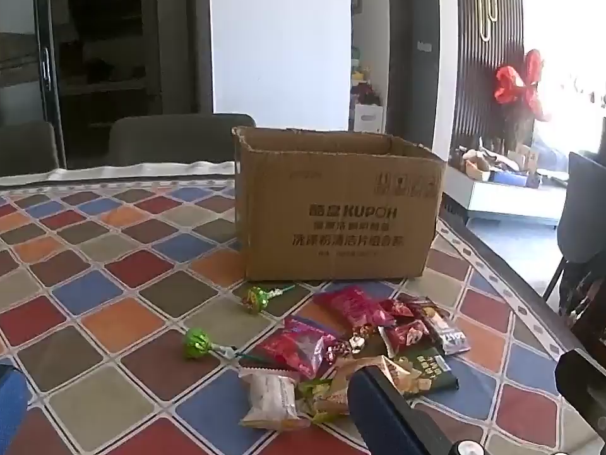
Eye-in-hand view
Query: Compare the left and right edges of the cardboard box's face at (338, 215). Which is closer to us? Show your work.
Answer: Normal (right, down, forward): (0.20, 0.42, -0.88)
Result: Left.
